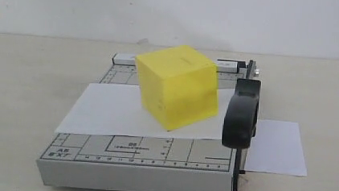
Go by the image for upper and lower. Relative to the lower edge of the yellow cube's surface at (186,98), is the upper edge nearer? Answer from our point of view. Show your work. Normal (right, down, forward): x=0.46, y=0.42, z=-0.78
Result: yes
